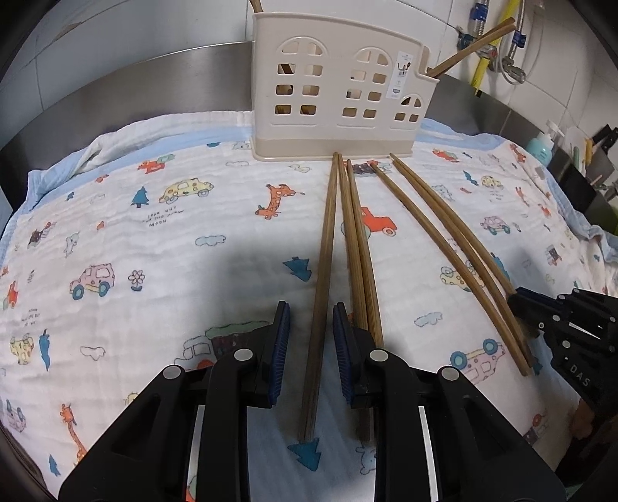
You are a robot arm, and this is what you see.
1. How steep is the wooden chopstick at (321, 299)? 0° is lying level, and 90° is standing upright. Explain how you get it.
Ends: lower (304, 443); upper (335, 153)
Axis, upper to lower (right, down, forward): (-0.12, 0.79, -0.60)
Up: (0.10, -0.60, -0.79)
Result: 1°
